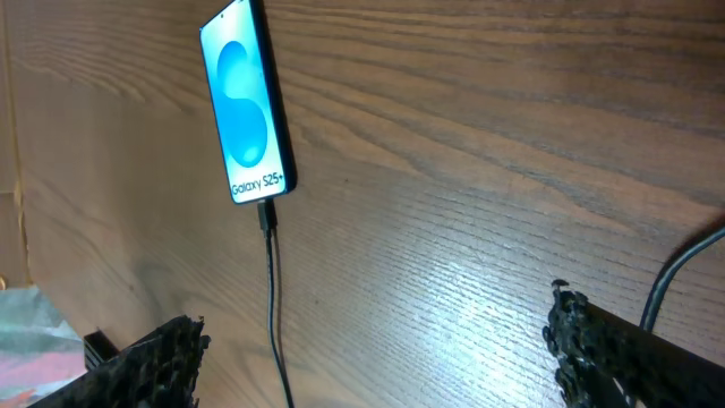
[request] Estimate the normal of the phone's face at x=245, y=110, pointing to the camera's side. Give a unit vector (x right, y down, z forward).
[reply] x=-0.58, y=0.14, z=-0.80
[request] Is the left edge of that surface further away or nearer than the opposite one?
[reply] further away
